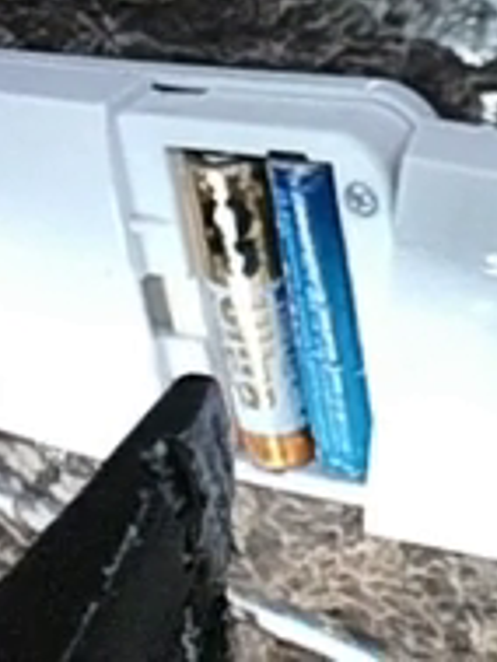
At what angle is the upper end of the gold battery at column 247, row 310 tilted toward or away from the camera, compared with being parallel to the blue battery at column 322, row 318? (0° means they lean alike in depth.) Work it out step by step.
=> Ends: upper column 220, row 151; lower column 278, row 468
Axis, lower to upper (right, down, forward): x=-0.14, y=-0.85, z=-0.51
Other ends: upper column 297, row 156; lower column 350, row 479
Other axis, lower to upper: x=-0.15, y=-0.85, z=-0.50
Result: 0 degrees
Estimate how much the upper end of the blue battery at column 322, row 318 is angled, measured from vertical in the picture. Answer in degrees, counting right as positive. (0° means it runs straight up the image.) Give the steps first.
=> Ends: upper column 297, row 156; lower column 350, row 479
Result: -9
